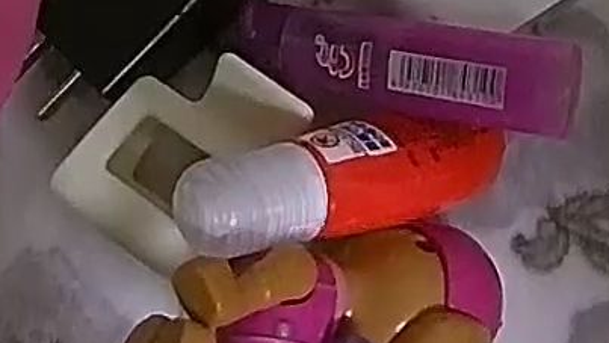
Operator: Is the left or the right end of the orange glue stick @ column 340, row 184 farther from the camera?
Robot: the right end
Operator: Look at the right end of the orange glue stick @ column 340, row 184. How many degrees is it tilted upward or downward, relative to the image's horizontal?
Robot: 10° upward
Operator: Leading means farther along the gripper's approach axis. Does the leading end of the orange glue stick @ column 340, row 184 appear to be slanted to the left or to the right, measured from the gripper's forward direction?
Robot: to the right
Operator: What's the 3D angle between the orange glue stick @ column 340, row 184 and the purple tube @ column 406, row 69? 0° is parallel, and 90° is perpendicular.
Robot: 68°
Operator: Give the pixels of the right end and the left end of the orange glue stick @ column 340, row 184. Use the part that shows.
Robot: column 507, row 150 and column 172, row 211
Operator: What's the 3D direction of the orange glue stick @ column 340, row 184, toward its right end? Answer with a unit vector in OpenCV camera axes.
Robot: [0.85, -0.14, 0.51]
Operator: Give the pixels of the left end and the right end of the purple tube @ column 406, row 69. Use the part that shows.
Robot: column 234, row 38 and column 578, row 95
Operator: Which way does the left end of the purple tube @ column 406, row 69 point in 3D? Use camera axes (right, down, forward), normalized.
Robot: [-0.81, -0.22, 0.54]
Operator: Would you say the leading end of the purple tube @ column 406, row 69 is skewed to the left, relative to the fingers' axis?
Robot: yes
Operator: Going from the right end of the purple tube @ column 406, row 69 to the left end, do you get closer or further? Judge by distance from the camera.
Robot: further
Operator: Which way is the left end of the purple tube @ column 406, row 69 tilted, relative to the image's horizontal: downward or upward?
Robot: upward
